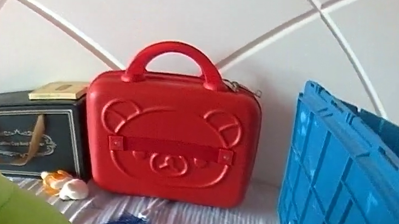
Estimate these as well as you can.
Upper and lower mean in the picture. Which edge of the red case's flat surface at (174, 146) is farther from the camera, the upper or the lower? the lower edge
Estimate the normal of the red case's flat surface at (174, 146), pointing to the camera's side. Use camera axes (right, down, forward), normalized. (0.00, 0.27, -0.96)
